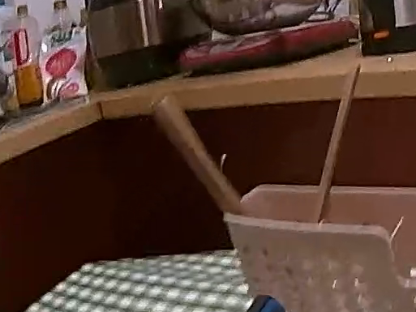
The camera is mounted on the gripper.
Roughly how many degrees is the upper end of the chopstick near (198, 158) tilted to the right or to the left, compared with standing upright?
Left by 23°.
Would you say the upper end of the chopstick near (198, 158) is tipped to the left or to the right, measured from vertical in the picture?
Left.
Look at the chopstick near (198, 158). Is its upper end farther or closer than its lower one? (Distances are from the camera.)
Closer.
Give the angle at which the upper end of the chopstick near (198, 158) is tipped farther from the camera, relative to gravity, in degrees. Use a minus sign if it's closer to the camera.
-3
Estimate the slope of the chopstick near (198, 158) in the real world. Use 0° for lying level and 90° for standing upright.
67°.
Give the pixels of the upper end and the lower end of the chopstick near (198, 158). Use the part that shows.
(159, 100) and (239, 215)
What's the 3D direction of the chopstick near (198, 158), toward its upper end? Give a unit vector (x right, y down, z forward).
[-0.57, -0.78, -0.26]
